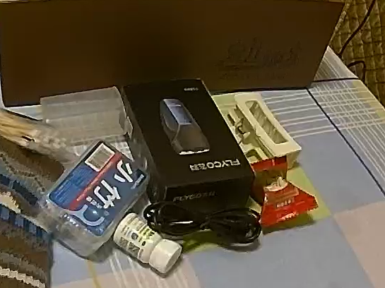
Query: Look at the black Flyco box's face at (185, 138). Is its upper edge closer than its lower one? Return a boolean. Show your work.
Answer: Normal (right, down, forward): (0.18, -0.70, -0.69)
Result: false
